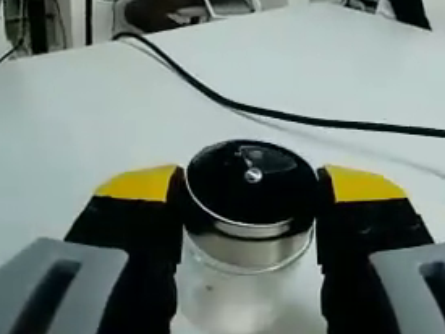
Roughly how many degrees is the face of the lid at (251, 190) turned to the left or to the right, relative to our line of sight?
5° right.
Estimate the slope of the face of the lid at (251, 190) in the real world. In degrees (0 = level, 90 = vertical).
7°.
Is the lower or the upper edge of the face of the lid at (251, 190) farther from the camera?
Upper.
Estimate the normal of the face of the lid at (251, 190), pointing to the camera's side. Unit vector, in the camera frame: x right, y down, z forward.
[0.02, -0.70, -0.72]
